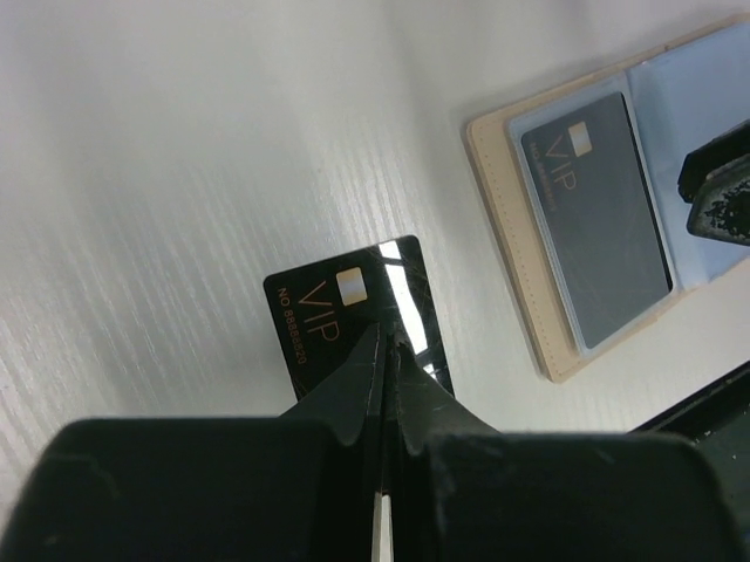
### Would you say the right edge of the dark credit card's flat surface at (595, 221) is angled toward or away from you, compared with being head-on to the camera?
away from me

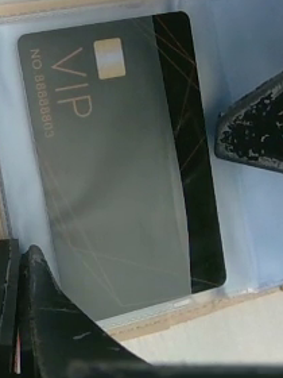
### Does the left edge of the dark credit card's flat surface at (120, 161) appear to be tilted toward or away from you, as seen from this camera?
toward me

